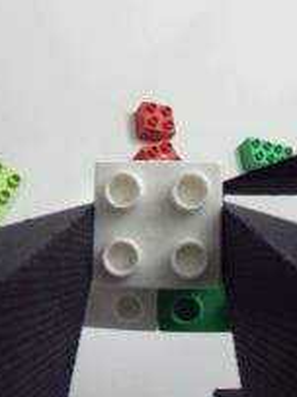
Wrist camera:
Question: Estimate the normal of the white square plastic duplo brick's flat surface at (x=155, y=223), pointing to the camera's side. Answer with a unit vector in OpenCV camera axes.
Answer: (0.01, 0.13, -0.99)

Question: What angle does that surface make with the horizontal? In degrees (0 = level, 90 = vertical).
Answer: 44 degrees

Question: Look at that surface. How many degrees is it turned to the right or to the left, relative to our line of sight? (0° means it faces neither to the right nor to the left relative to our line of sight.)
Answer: 2 degrees right

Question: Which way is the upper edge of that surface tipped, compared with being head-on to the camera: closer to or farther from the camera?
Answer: Closer

